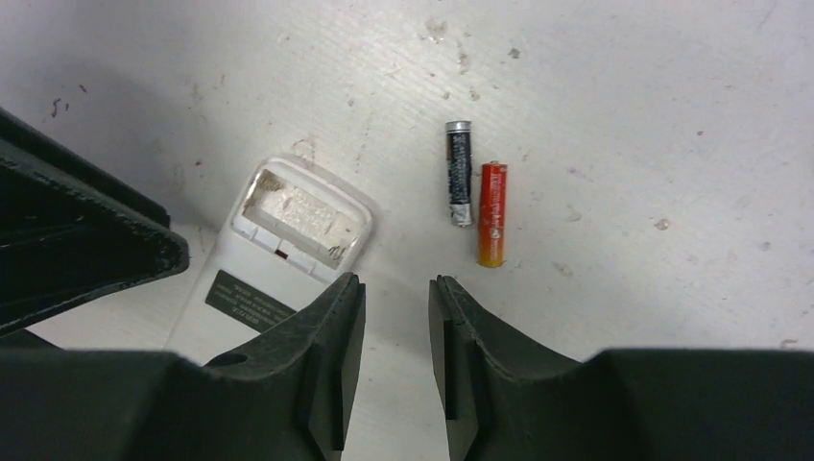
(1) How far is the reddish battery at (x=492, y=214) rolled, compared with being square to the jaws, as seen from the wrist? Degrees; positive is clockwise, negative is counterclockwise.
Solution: 0
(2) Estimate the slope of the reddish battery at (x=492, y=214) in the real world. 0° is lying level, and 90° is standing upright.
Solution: 0°
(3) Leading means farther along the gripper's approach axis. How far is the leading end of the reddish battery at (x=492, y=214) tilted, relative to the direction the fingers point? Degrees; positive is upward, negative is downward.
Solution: 50
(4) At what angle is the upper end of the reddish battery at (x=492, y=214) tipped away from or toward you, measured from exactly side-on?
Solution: 7° toward
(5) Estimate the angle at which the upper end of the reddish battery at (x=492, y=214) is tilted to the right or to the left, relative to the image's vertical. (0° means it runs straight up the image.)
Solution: 2° right
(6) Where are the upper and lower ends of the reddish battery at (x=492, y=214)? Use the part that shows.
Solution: (x=494, y=161) and (x=490, y=267)
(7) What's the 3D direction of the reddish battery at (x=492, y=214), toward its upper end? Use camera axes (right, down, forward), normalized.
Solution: x=0.01, y=-0.99, z=-0.17
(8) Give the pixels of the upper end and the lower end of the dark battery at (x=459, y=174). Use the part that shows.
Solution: (x=458, y=121) and (x=461, y=227)
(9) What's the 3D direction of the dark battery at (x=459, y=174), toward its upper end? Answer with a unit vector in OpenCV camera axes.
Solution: x=-0.05, y=-0.98, z=-0.17
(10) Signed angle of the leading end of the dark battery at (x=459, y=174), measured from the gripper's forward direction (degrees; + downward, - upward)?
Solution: -50
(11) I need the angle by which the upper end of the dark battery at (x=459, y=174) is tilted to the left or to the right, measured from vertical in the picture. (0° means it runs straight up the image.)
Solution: 1° left
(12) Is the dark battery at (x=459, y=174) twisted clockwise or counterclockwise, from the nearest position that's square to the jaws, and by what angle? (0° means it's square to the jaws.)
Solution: 4° CCW
